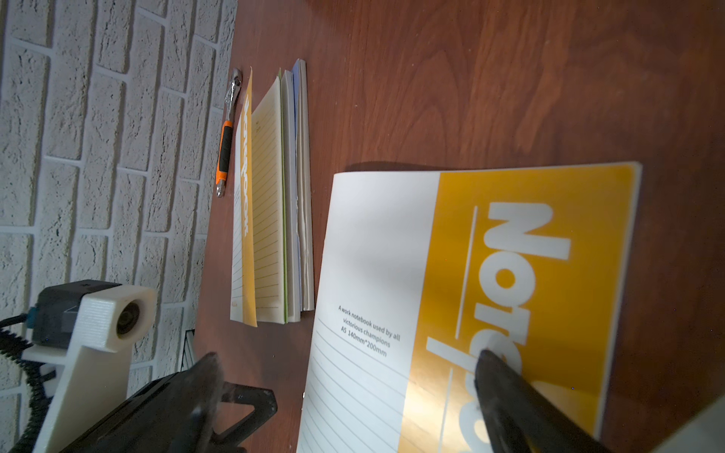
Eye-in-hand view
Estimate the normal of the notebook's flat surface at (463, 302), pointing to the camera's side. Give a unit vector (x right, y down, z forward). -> [-0.73, -0.10, -0.68]
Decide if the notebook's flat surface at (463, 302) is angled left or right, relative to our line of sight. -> Left
